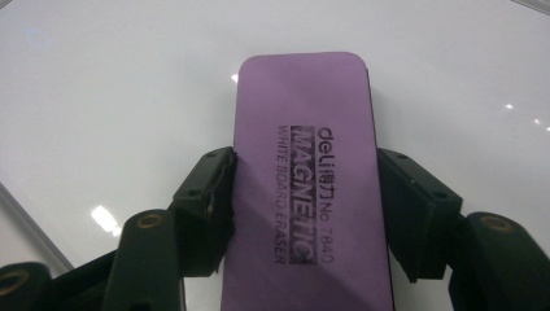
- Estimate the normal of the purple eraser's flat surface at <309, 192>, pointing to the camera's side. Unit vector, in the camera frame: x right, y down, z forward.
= [-0.10, -0.33, -0.94]
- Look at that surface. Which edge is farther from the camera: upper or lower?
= the upper edge
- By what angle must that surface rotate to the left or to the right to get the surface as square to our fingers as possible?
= turn it to the right by 8°
